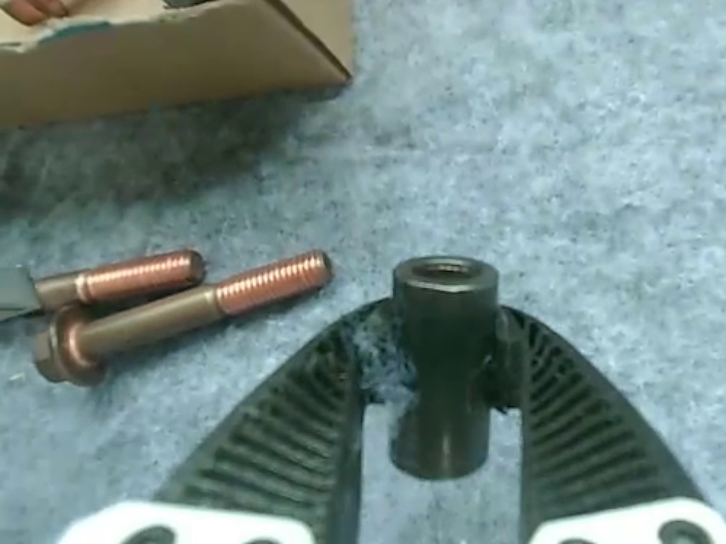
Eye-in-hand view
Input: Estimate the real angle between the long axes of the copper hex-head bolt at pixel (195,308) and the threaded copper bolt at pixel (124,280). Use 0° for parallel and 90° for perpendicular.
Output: 9 degrees
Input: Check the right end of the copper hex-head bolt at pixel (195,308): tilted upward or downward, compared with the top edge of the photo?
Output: up
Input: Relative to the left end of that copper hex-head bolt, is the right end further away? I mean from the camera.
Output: no
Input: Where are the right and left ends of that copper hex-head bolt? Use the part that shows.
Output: (331,262) and (33,362)
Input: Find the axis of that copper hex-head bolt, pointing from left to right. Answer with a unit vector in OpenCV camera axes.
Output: [0.92, -0.30, -0.23]
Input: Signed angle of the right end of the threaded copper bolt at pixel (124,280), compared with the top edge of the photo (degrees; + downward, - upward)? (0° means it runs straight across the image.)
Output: -10
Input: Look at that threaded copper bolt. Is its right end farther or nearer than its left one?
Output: nearer
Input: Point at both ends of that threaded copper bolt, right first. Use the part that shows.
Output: (204,266) and (37,295)
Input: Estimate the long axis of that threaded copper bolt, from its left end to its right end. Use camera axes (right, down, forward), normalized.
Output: [0.96, -0.16, -0.21]
